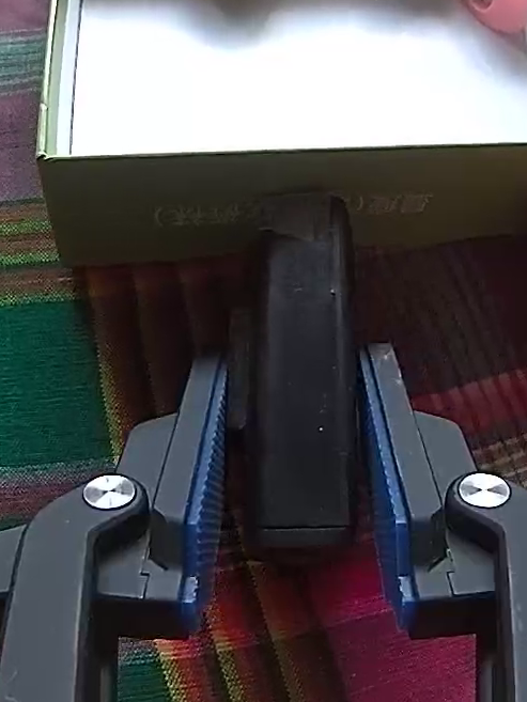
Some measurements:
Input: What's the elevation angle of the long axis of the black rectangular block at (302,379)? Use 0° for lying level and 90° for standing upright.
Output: 1°
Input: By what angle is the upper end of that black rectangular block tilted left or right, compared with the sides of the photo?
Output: right by 1°
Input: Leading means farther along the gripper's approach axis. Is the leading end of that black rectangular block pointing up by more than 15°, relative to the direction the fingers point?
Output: yes
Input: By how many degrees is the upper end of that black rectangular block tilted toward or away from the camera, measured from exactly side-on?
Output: away by 23°
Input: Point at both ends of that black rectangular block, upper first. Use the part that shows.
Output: (304,196) and (299,560)
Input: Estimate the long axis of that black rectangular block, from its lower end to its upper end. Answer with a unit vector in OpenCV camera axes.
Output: (0.04, -0.91, 0.40)
